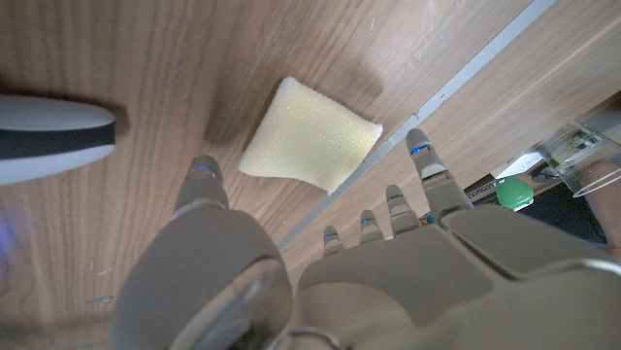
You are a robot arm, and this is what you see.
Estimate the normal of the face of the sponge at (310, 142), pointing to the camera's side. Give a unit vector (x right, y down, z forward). [0.33, 0.72, -0.61]
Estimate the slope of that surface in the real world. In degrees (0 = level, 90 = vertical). 5 degrees
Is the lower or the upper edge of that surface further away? lower
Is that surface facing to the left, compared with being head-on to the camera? no
